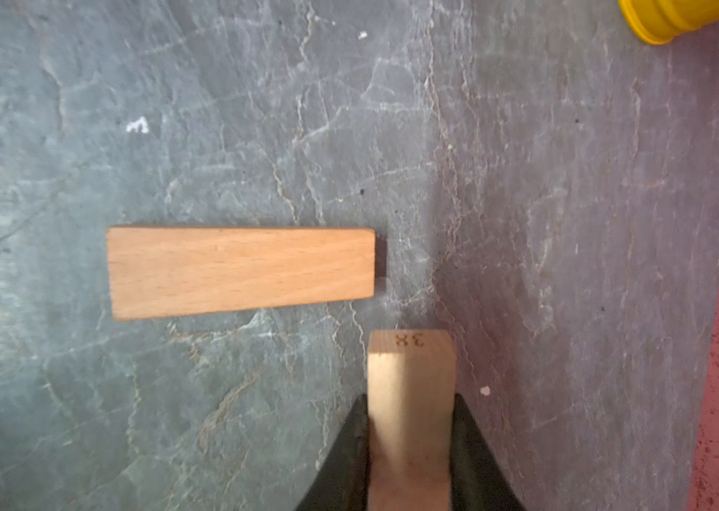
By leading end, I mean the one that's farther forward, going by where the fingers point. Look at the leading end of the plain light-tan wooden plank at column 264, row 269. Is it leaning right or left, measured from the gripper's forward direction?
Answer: Right
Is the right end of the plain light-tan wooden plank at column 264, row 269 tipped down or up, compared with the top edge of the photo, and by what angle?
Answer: 2 deg up
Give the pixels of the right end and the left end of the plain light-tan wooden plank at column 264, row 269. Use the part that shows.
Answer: column 375, row 265 and column 106, row 275
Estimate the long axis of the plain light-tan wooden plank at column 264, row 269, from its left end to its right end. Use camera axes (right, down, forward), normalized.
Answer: [0.96, -0.02, 0.27]
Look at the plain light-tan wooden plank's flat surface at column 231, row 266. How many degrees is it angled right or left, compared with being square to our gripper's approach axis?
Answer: 26 deg right
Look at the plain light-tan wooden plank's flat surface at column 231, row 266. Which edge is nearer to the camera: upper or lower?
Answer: The upper edge
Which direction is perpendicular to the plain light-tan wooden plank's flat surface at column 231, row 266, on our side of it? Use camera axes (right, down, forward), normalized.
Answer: [0.27, 0.11, -0.96]
